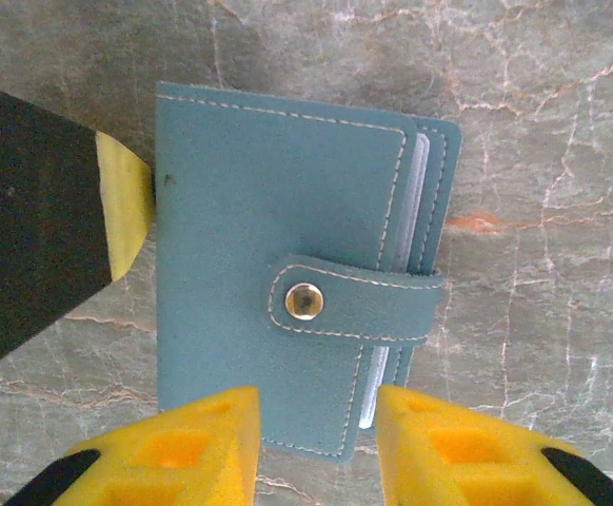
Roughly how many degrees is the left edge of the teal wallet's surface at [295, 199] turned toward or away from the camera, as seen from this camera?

away by 11°

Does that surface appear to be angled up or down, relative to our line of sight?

down

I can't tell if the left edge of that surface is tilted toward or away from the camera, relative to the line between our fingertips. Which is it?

away

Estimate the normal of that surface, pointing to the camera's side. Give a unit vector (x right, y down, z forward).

[-0.17, 0.29, -0.94]

